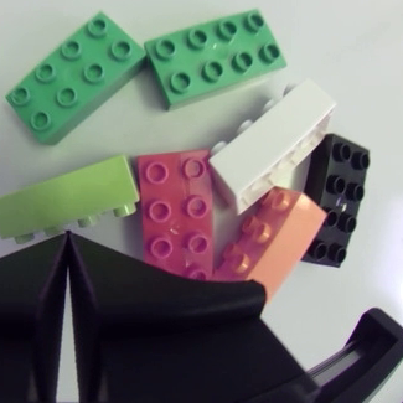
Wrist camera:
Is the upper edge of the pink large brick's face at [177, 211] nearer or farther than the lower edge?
Nearer
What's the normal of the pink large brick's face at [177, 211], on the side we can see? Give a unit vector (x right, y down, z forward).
x=0.17, y=0.15, z=-0.97
